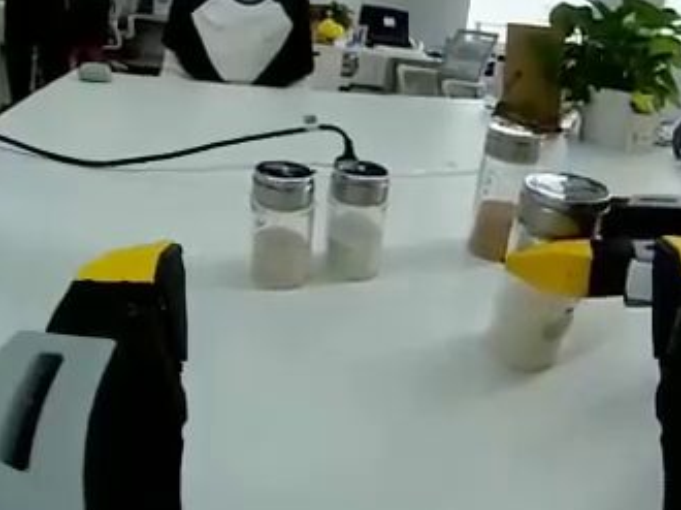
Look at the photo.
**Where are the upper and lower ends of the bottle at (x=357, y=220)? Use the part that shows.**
(x=362, y=162) and (x=352, y=279)

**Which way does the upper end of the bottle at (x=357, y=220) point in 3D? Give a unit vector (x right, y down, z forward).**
x=0.08, y=-0.88, z=-0.47

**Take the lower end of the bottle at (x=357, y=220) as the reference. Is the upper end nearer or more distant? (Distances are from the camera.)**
nearer

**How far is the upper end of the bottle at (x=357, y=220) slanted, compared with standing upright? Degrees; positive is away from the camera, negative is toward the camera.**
4

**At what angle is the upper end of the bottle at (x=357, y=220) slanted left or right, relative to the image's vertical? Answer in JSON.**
{"direction": "right", "degrees": 5}

